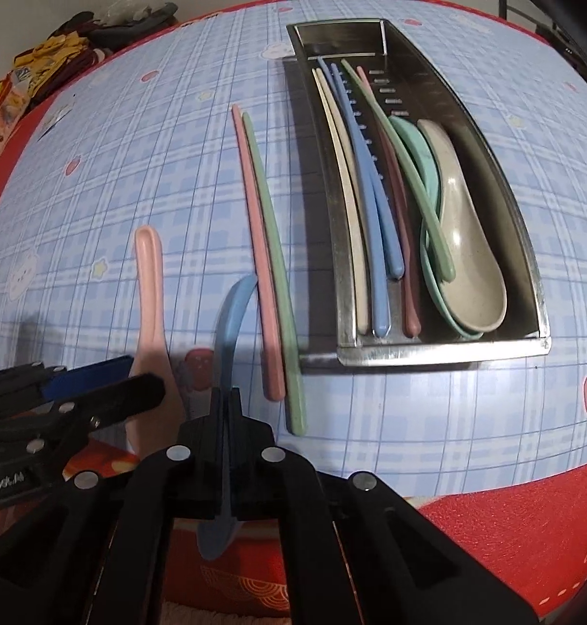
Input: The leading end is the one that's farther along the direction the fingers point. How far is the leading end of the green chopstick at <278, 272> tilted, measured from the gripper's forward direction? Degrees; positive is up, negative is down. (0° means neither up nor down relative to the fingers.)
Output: 59
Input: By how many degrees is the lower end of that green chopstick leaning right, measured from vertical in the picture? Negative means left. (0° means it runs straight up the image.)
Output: 10
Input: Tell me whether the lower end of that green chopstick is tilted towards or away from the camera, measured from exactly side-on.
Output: Towards.
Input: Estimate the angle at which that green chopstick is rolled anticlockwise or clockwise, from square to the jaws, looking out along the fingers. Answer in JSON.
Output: {"direction": "anticlockwise", "degrees": 6}
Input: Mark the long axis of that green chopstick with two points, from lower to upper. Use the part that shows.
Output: <299, 435> and <244, 112>
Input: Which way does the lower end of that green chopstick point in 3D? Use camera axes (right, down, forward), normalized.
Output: [0.15, 0.95, -0.27]
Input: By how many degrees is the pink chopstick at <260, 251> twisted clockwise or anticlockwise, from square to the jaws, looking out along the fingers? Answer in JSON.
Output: {"direction": "anticlockwise", "degrees": 5}
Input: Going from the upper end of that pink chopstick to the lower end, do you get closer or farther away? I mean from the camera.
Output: Closer.
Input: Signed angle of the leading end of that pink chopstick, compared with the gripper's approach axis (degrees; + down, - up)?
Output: -60
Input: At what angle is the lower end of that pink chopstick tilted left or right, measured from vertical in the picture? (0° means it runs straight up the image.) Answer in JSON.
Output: {"direction": "right", "degrees": 8}
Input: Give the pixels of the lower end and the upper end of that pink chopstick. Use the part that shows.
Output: <276, 401> and <235, 104>
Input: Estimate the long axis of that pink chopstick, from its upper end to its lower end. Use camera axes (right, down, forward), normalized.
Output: [0.13, 0.96, -0.26]
